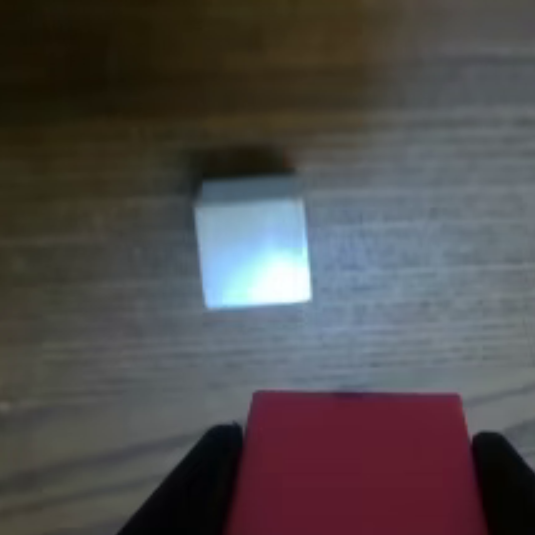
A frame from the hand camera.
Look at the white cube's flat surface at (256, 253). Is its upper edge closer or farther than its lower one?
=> closer
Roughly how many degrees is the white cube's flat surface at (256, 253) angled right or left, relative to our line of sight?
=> left by 6°
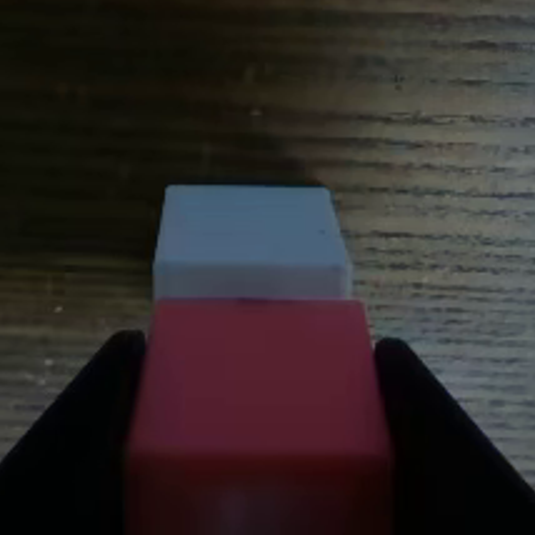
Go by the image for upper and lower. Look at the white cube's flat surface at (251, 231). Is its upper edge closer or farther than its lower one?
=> farther
